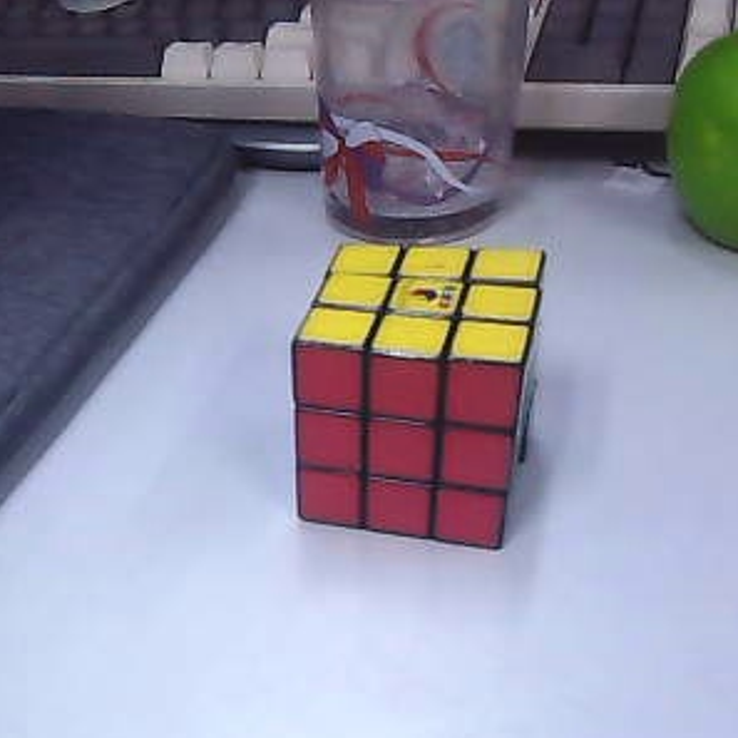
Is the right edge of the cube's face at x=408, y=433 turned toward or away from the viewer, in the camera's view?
toward

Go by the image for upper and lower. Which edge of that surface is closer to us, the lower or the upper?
upper

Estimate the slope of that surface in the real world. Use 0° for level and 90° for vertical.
90°

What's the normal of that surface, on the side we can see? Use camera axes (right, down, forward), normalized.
[-0.21, 0.50, -0.84]

